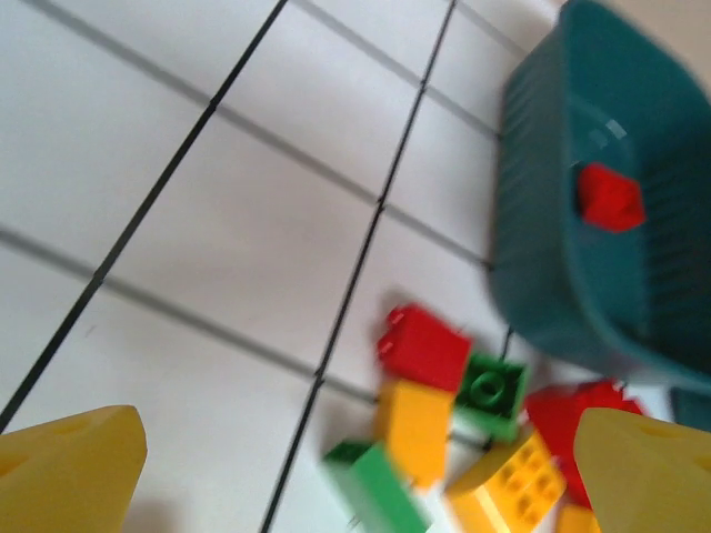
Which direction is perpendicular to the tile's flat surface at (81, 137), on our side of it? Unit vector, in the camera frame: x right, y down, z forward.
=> (0.44, -0.30, -0.85)
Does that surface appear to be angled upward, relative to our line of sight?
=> Yes.
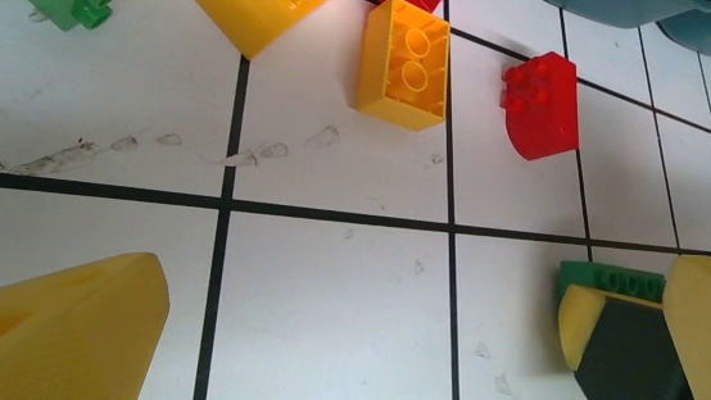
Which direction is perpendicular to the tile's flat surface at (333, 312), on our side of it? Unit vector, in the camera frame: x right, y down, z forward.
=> (0.51, -0.13, -0.85)
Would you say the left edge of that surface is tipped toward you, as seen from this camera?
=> Yes.
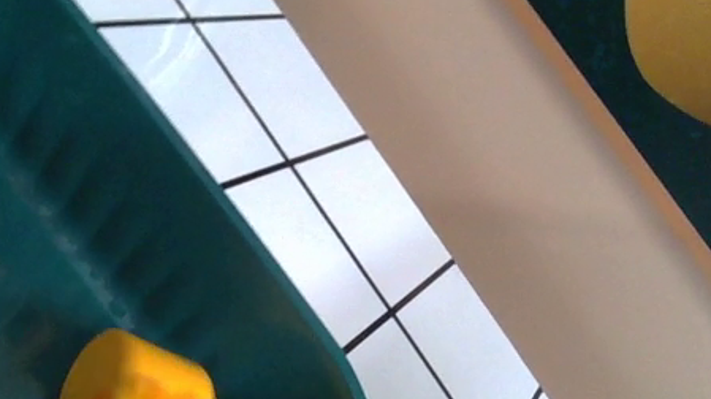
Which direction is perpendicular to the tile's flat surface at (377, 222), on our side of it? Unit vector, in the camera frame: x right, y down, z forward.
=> (0.67, -0.53, -0.51)
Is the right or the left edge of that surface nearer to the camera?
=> The left edge.
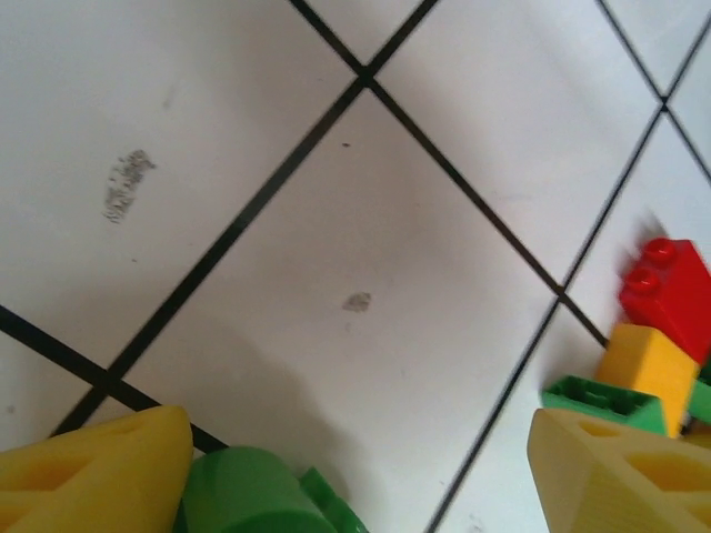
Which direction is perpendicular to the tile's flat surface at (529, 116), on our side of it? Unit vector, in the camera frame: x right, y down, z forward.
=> (0.43, -0.01, -0.90)
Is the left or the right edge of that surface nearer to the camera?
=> The left edge.
